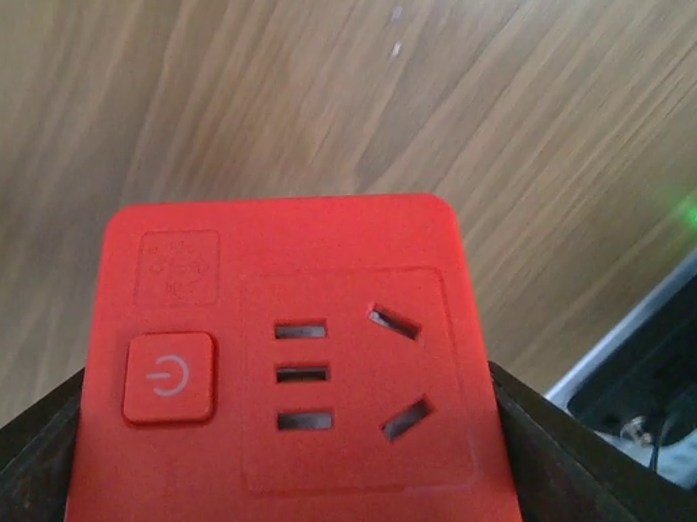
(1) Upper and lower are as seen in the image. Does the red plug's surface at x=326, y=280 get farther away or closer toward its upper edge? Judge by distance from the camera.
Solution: Farther away.
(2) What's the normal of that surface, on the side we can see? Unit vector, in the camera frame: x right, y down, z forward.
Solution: (0.10, -0.38, -0.92)
